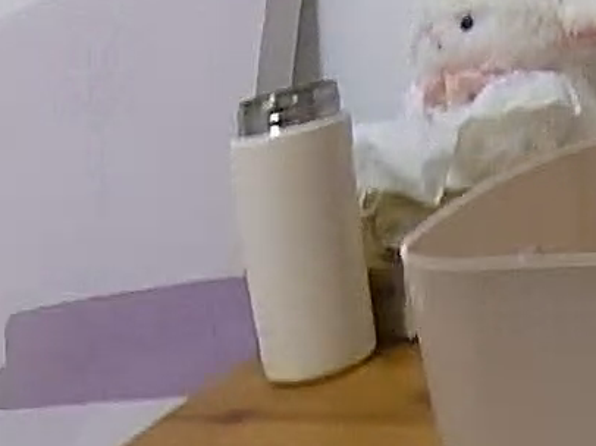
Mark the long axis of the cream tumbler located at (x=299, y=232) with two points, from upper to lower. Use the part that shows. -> (x=287, y=87) and (x=319, y=377)
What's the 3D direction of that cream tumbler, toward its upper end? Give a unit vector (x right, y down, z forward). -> (-0.17, -0.96, -0.21)
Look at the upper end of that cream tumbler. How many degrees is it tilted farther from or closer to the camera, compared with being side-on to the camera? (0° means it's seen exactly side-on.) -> 13 deg closer
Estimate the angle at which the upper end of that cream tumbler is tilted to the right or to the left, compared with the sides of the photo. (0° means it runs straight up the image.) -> 6 deg left
